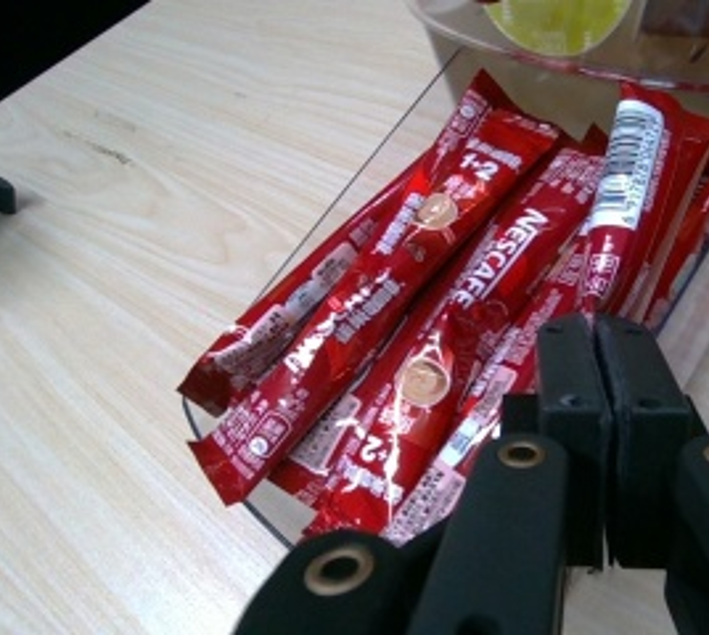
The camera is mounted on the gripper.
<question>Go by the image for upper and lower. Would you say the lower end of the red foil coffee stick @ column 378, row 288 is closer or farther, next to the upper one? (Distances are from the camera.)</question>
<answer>closer</answer>
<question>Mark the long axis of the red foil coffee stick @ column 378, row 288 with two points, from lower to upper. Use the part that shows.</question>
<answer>column 208, row 489 and column 532, row 107</answer>
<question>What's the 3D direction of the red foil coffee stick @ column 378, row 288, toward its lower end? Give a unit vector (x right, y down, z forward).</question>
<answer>[-0.63, 0.77, -0.10]</answer>
